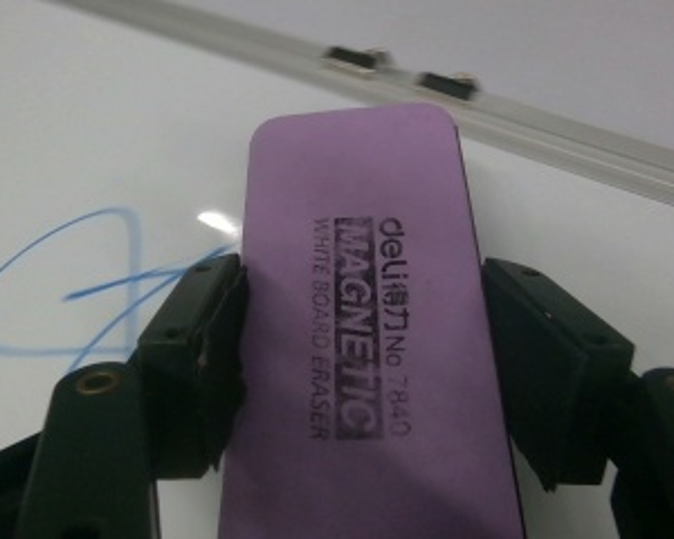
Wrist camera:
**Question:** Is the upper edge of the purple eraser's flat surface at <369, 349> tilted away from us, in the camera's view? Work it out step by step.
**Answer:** Normal (right, down, forward): [-0.07, -0.38, -0.92]
Result: Yes.

